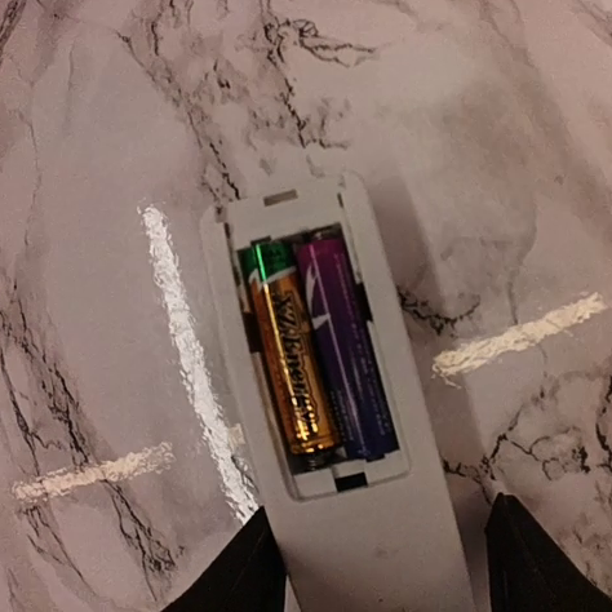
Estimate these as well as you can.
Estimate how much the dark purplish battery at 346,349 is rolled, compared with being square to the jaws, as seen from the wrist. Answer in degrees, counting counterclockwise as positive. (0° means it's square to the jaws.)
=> 17
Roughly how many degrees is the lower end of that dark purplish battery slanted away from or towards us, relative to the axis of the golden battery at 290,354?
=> Away by 1°.
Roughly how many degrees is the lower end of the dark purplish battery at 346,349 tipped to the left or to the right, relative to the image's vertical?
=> Right by 14°.
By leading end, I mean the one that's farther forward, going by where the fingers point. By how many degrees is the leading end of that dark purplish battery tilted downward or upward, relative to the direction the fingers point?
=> Up by 56°.
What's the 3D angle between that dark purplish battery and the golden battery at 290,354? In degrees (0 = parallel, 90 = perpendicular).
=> 1°.
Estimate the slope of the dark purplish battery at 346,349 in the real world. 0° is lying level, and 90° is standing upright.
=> 0°.
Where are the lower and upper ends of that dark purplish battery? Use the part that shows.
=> 374,460 and 319,238
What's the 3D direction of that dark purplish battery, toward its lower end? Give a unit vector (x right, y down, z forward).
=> [0.22, 0.96, -0.15]
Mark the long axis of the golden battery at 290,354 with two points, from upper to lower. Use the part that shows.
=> 266,241 and 318,465
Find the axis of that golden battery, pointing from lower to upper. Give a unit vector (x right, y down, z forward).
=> [-0.22, -0.96, 0.17]
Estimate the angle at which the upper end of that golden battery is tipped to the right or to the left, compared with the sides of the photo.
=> Left by 13°.
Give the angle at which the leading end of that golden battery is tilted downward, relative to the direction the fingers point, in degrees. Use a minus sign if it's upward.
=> -55
